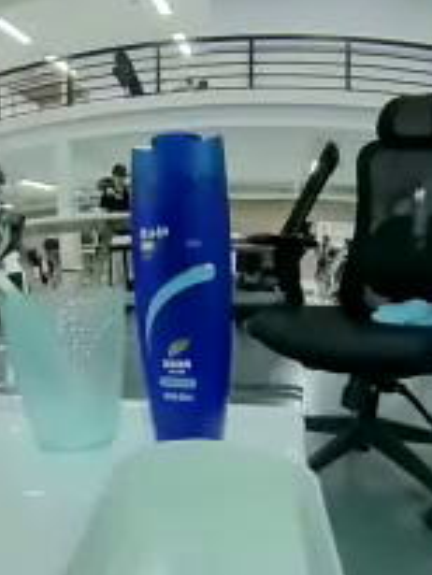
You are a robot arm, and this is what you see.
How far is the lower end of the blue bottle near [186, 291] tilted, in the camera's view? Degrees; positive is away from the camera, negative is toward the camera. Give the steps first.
Ends: lower [189, 439]; upper [183, 132]
Axis, upper to lower (right, down, forward): (0.00, 1.00, 0.07)
Result: 5

